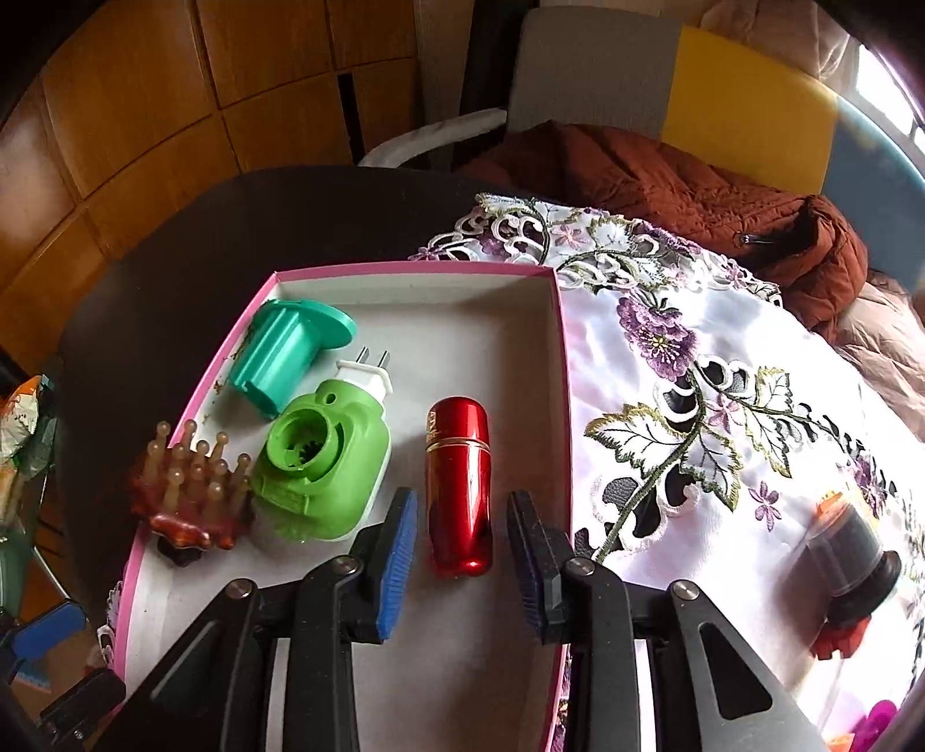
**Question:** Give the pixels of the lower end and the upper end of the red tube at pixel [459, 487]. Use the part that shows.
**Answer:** [464, 576] and [454, 396]

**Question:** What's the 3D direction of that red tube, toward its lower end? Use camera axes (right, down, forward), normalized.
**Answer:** [0.05, 0.86, -0.52]

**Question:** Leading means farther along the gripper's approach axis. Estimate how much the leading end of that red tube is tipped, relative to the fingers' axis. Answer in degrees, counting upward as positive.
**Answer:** 49

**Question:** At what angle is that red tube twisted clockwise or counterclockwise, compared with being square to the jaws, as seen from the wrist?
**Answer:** 4 deg counterclockwise

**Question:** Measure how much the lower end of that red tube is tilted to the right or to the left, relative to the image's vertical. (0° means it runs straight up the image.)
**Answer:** 3 deg to the right

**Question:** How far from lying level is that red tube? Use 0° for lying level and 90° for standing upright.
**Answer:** 7 deg

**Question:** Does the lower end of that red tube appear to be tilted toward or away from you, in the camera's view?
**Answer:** toward me

